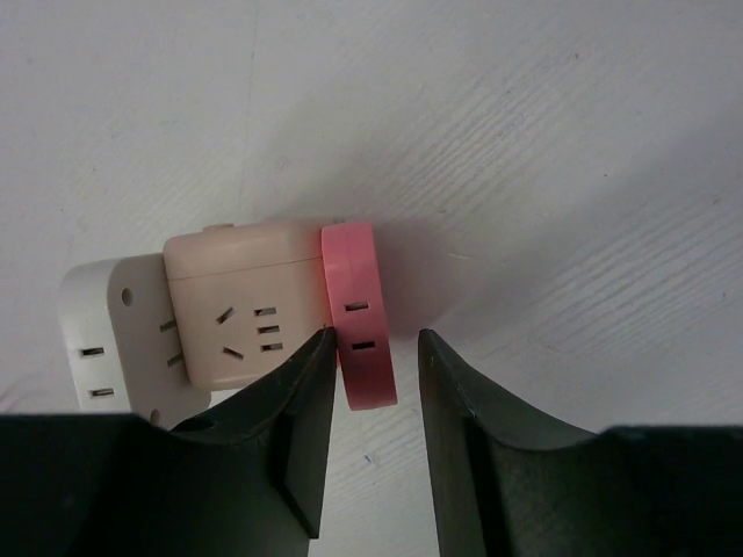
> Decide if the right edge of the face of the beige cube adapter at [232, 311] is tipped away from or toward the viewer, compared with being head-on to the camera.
toward
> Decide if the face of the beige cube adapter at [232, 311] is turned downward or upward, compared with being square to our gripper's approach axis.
up
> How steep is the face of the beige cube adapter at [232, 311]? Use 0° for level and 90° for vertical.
10°
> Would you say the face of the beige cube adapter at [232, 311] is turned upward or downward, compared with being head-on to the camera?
down
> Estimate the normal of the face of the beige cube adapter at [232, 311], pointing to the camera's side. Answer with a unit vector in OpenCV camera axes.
x=-0.16, y=0.17, z=-0.97
